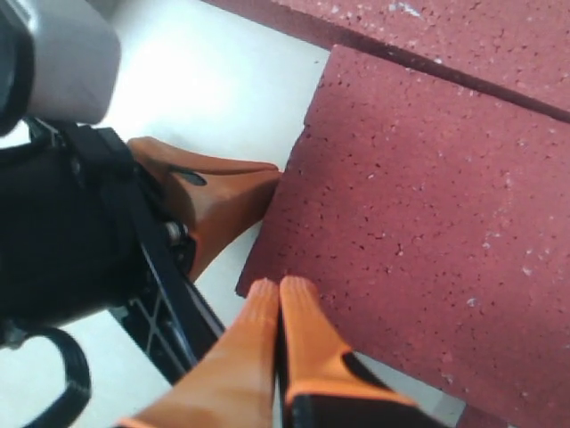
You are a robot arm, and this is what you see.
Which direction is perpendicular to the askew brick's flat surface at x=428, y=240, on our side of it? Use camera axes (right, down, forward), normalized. [-0.17, 0.07, -0.98]
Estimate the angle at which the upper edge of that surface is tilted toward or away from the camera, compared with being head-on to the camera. Toward by 7°.
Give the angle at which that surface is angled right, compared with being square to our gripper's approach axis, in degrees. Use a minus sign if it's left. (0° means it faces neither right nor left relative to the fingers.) -11
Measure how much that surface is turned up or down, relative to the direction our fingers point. Up by 18°.
